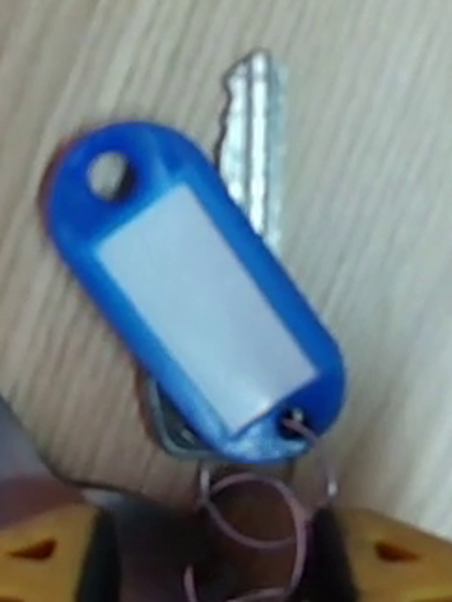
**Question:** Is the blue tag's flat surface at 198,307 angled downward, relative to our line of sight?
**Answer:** Yes.

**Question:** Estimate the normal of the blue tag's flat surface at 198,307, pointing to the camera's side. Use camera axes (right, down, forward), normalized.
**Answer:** x=0.06, y=0.20, z=-0.98

